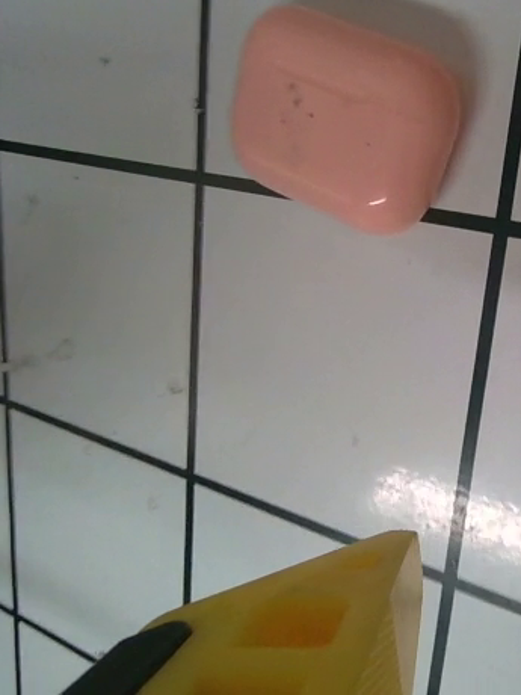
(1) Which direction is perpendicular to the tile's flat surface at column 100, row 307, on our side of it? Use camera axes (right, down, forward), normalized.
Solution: [-0.67, 0.17, -0.72]
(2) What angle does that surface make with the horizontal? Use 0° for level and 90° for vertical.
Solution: 0 degrees
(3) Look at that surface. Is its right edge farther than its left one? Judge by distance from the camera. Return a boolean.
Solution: false
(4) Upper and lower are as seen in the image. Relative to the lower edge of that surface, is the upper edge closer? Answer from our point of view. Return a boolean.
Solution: true
